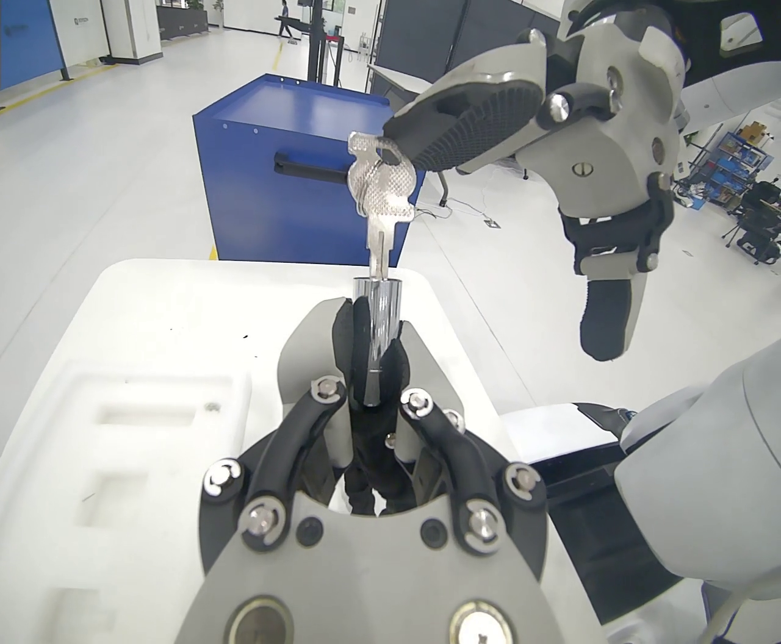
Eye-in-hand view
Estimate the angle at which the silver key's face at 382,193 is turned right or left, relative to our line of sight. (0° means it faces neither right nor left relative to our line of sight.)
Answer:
8° right
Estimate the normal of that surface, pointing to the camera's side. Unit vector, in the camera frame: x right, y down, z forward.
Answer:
[0.17, 0.16, -0.97]
